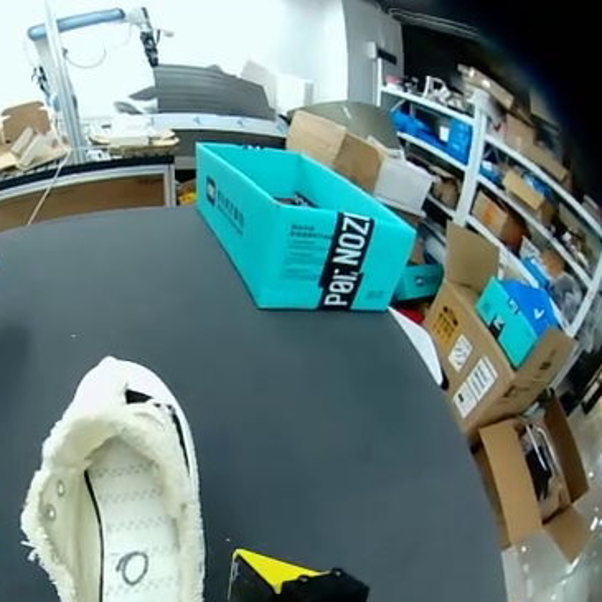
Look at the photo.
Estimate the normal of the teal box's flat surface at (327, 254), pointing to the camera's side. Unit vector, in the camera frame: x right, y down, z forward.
x=0.39, y=0.62, z=-0.68

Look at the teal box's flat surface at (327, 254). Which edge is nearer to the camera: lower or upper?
upper

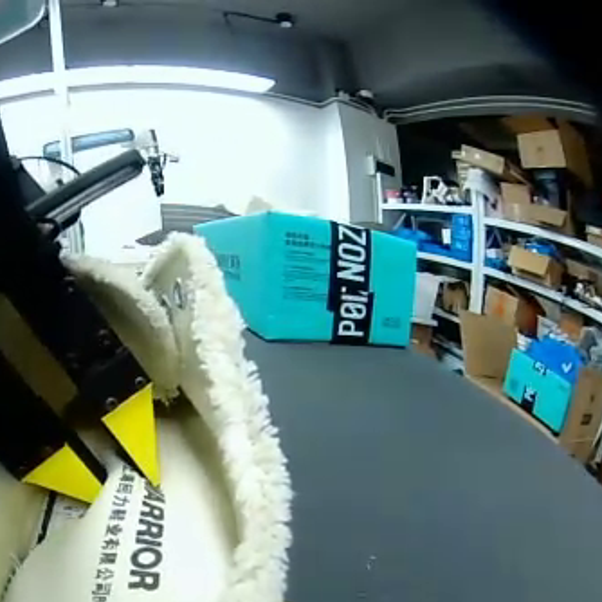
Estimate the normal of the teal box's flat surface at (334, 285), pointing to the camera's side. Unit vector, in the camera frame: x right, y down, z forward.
x=0.47, y=0.17, z=-0.87

